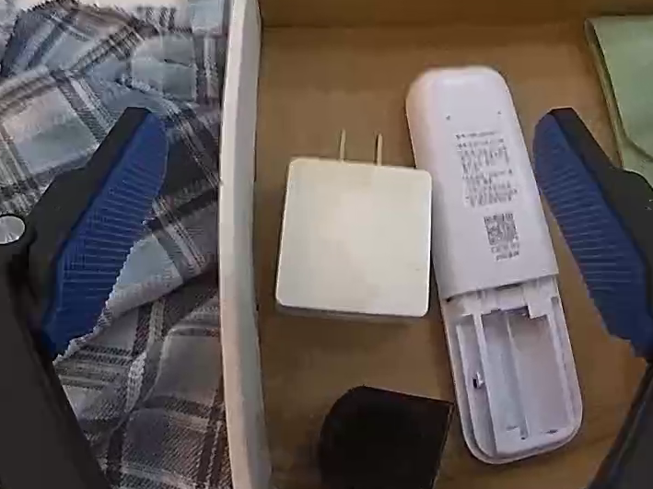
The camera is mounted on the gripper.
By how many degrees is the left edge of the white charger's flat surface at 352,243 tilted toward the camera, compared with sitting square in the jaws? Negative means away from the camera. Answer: 6
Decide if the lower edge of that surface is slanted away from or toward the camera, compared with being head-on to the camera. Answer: Toward
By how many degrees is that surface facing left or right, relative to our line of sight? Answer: 7° right
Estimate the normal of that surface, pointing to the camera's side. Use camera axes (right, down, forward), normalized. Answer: [0.09, -0.25, -0.96]
